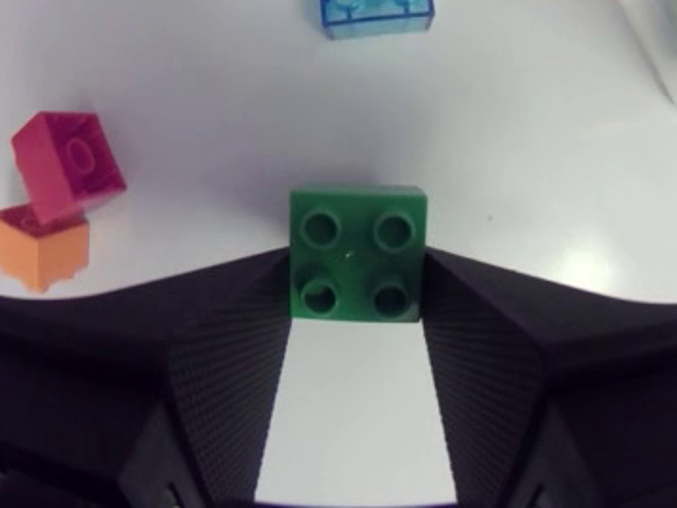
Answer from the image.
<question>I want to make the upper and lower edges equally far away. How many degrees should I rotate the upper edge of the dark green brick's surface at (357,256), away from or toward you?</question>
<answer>turn it 18 degrees away from me</answer>
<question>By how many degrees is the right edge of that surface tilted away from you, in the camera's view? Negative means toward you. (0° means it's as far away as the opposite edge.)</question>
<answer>-2</answer>
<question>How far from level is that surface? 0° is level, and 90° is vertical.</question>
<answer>2 degrees</answer>
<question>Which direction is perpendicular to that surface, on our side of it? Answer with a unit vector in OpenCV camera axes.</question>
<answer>x=-0.08, y=0.30, z=-0.95</answer>
